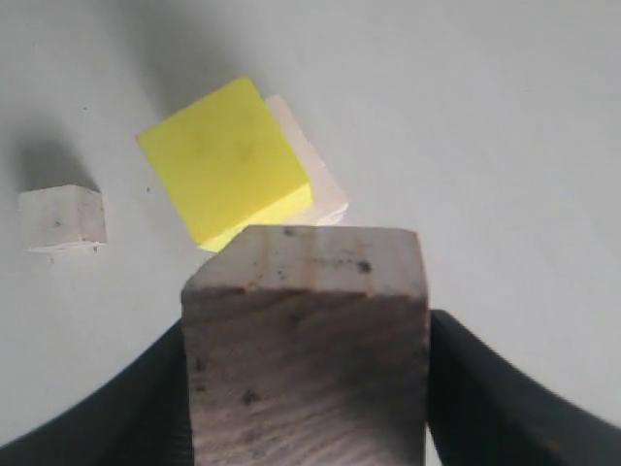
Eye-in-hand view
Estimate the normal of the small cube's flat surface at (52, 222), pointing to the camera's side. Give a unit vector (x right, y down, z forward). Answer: [-0.02, -0.09, -1.00]
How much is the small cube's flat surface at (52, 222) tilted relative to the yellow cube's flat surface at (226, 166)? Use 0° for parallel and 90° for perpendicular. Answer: 1°
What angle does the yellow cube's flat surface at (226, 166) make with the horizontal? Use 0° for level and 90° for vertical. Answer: 1°
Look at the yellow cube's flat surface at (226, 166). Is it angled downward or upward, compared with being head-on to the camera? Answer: Upward
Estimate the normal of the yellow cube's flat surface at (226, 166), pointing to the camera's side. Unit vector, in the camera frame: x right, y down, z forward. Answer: [-0.02, -0.08, -1.00]
